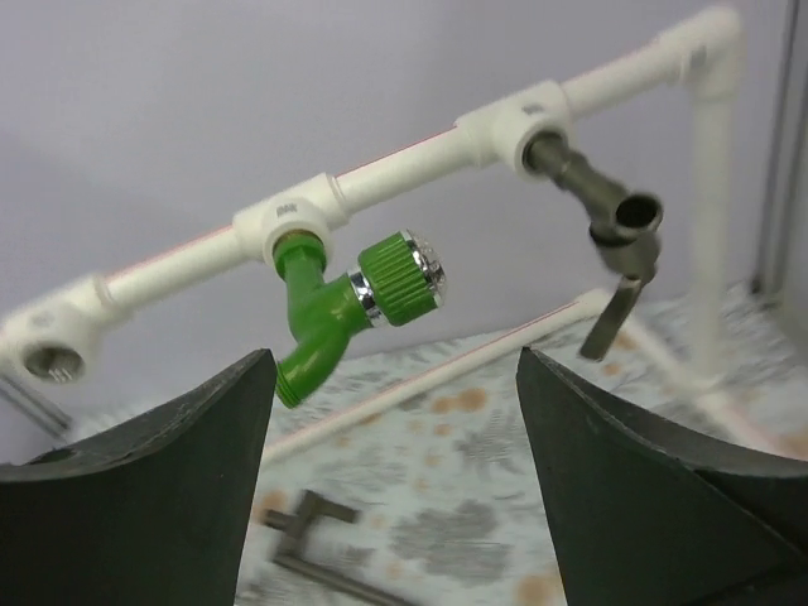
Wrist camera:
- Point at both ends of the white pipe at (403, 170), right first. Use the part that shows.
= (468, 142) and (340, 198)
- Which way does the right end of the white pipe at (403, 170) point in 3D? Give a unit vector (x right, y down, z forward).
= [0.91, -0.41, 0.06]
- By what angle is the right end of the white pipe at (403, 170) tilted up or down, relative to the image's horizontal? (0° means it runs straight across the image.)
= 24° up.
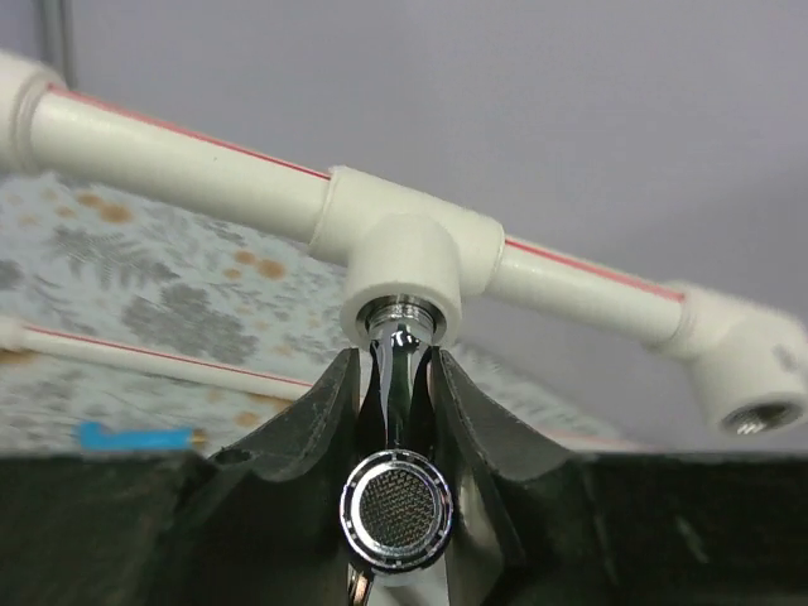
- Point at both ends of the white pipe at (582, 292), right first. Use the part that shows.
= (680, 321) and (494, 265)
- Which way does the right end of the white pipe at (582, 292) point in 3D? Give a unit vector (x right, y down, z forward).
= [0.93, 0.24, 0.27]
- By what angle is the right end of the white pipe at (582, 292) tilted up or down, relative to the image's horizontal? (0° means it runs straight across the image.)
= 17° down.
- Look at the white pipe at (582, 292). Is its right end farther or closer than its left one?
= Farther.
